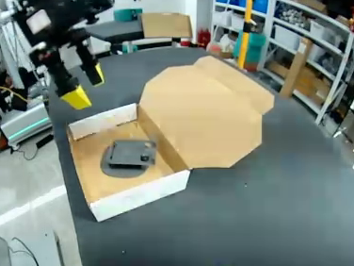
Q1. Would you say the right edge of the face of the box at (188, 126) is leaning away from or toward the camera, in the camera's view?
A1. Toward

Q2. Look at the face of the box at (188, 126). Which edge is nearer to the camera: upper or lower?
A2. Lower

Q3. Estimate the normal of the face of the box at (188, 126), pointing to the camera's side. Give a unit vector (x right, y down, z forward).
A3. [-0.21, -0.62, -0.76]

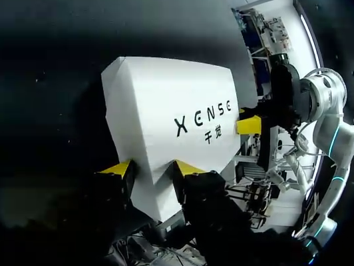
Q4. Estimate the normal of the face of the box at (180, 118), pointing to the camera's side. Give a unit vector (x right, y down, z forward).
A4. [0.71, 0.06, -0.70]

